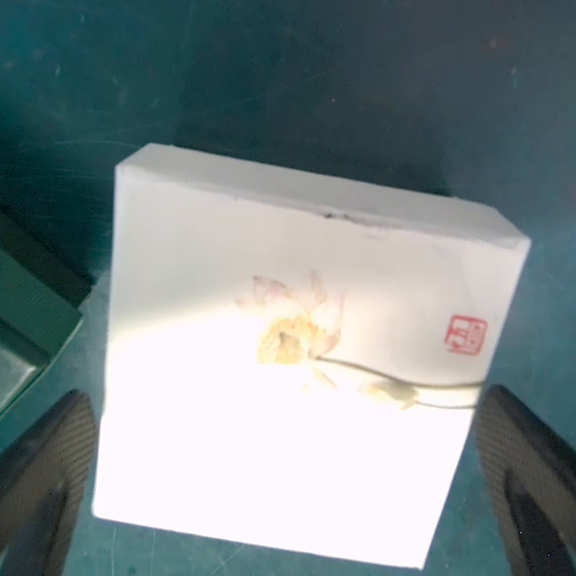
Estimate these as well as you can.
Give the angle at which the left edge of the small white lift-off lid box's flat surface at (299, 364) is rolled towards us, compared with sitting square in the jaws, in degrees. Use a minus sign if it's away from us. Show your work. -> Normal (right, down, forward): [0.00, 0.44, -0.90]
Line between the fingertips: [1.00, 0.00, 0.03]
Result: -1
